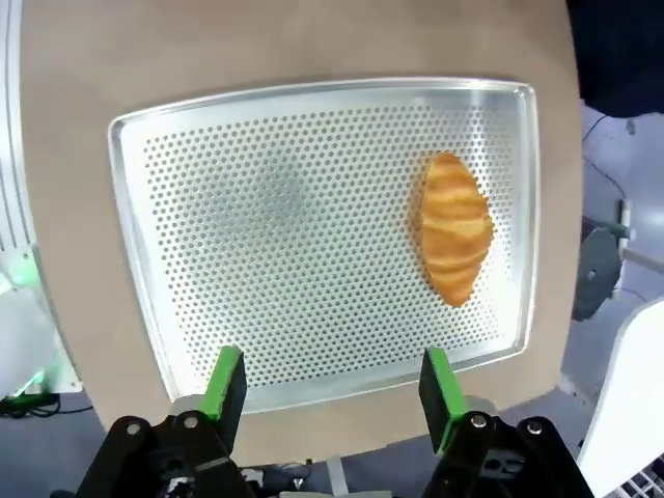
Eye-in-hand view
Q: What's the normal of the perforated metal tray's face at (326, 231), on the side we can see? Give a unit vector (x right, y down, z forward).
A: x=0.15, y=0.25, z=-0.96
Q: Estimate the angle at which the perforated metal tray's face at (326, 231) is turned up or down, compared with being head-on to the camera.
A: 12 degrees down.
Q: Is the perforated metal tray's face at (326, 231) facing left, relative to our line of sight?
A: No.
